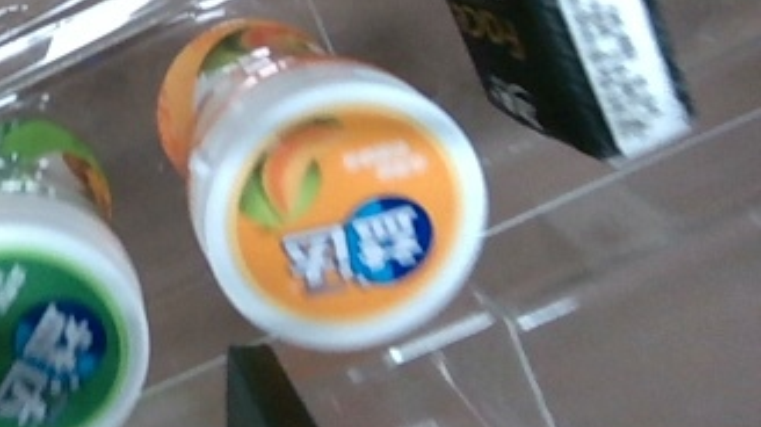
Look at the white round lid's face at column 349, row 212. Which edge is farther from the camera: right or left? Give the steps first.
Normal (right, down, forward): x=0.33, y=0.36, z=-0.87
Result: the right edge

